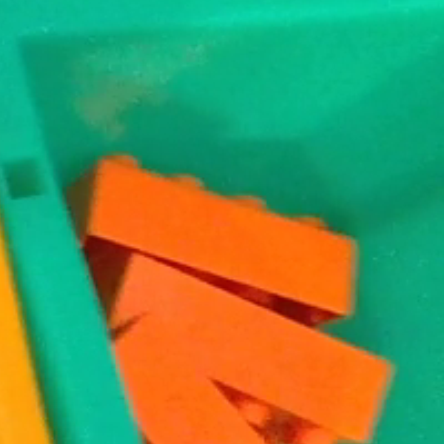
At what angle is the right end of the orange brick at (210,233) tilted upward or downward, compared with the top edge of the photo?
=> 20 deg down
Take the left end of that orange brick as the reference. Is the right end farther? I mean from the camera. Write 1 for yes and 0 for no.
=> 1
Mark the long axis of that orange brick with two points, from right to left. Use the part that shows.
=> (363,288) and (74,184)
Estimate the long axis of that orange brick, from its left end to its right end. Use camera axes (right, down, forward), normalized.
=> (0.81, 0.35, 0.47)
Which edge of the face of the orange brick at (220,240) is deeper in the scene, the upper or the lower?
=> Upper
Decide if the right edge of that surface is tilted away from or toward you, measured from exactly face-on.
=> Away
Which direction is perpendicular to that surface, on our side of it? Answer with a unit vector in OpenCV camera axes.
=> (0.58, -0.35, -0.73)
